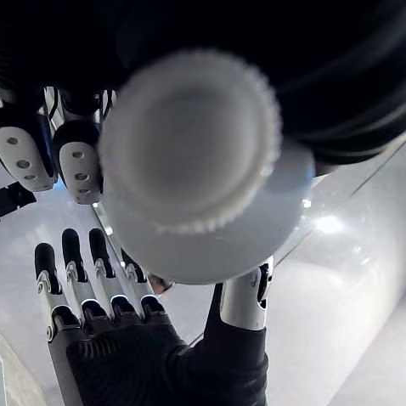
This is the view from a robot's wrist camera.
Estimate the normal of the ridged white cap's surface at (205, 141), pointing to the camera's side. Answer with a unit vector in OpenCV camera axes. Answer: [0.01, 0.46, -0.89]
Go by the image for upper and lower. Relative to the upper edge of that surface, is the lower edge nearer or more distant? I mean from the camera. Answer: More distant
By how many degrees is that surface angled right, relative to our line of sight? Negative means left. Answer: 2
